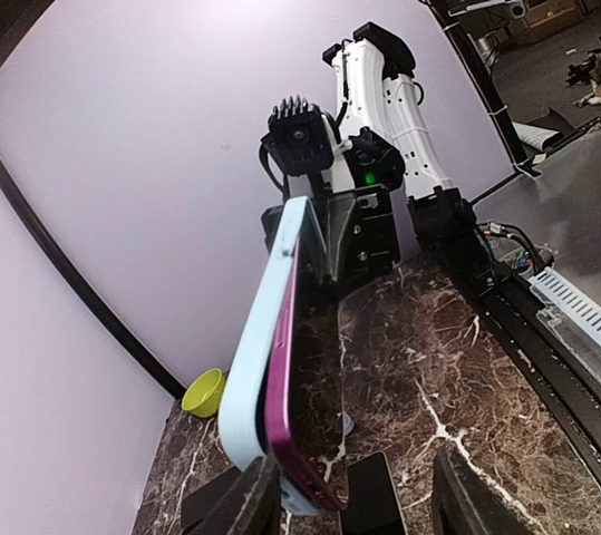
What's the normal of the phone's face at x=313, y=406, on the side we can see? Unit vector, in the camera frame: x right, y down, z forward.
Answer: (0.92, -0.30, -0.24)
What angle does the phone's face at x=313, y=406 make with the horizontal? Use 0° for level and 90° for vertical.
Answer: 77 degrees
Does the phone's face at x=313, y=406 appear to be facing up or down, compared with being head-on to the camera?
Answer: up
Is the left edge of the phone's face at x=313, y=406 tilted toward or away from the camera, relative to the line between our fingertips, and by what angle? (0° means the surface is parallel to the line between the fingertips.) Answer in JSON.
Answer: {"direction": "toward", "degrees": 72}
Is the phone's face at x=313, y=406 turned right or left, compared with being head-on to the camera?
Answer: right
